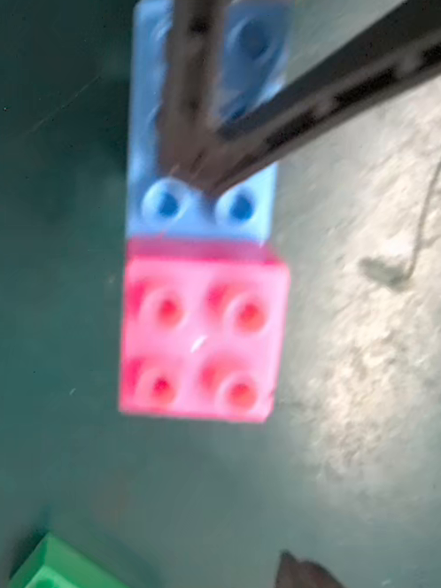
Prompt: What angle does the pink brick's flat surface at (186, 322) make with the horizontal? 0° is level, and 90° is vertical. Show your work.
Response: Normal (right, down, forward): x=0.13, y=0.22, z=-0.97
Up: x=0.16, y=0.33, z=-0.93
Result: 7 deg

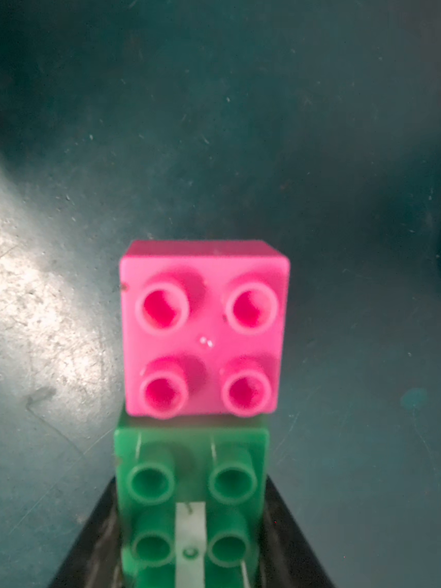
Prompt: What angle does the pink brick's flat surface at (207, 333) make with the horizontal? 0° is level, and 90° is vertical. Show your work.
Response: Normal (right, down, forward): x=0.14, y=0.20, z=-0.97
Up: x=0.15, y=0.29, z=-0.95
Result: 5 deg

